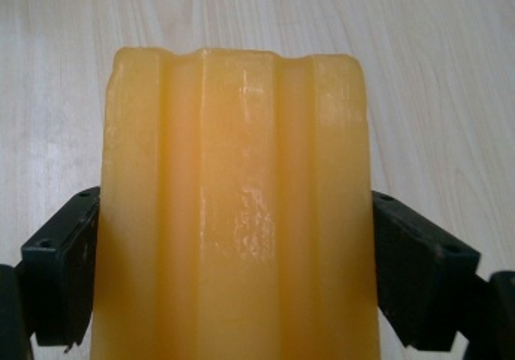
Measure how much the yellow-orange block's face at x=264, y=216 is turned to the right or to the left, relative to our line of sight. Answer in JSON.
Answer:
{"direction": "right", "degrees": 16}
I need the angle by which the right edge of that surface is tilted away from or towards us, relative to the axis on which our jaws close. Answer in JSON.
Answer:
{"direction": "away", "degrees": 4}
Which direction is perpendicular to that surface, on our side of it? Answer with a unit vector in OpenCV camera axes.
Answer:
x=0.25, y=-0.13, z=-0.96
